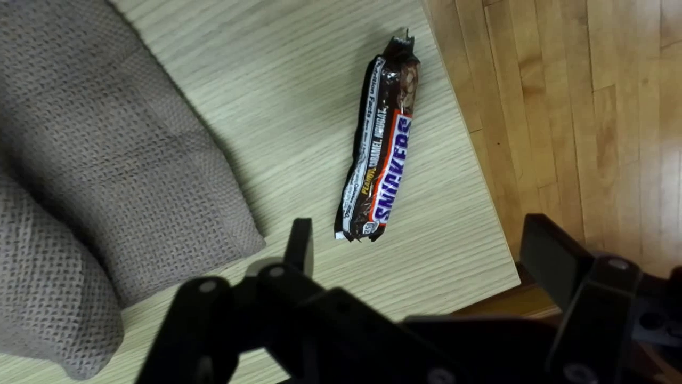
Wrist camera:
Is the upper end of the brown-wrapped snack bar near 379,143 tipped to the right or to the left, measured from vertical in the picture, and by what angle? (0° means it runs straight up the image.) Right by 12°.
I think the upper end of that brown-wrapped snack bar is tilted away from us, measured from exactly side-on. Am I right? No.
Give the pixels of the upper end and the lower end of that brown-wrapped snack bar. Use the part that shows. 403,35 and 357,243
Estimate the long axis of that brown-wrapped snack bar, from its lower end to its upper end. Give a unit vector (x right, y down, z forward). [0.16, -0.87, -0.46]
